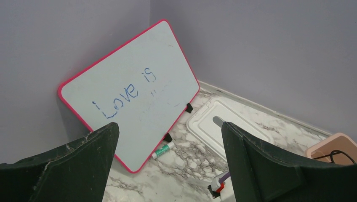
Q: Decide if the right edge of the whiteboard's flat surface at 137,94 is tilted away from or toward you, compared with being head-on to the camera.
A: Away.
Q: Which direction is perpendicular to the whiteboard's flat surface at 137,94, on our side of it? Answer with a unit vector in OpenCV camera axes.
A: [0.73, -0.03, -0.68]
